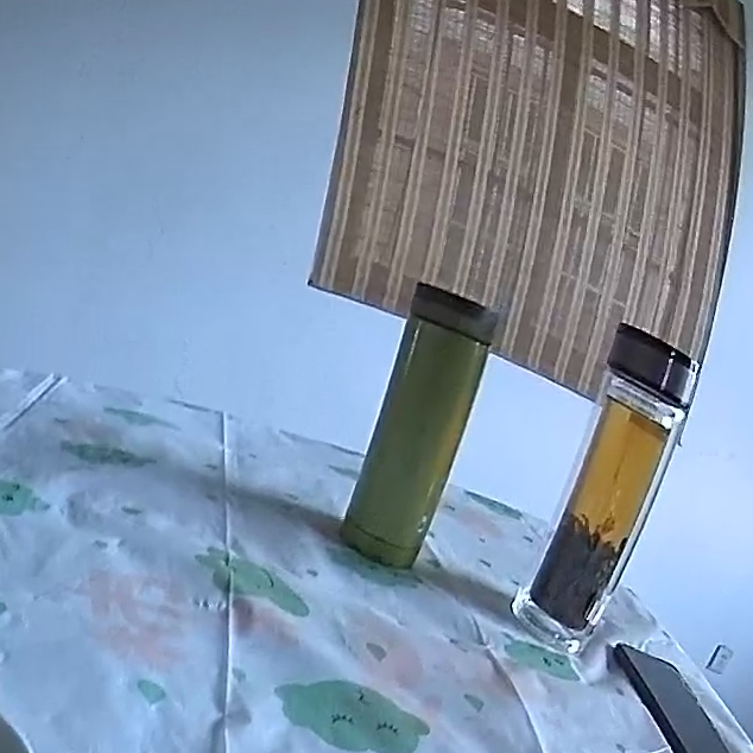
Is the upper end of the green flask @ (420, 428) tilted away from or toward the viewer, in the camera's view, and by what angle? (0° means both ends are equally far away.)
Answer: toward the viewer by 7°
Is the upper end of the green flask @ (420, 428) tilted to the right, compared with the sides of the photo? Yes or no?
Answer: yes
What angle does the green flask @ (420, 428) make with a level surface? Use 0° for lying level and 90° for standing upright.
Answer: 88°
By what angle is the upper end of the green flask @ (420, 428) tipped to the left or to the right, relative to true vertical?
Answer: 0°
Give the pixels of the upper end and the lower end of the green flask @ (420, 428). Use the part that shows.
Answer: (459, 295) and (372, 561)
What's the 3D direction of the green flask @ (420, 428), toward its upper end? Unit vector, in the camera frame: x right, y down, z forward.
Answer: x=0.32, y=-0.95, z=-0.07
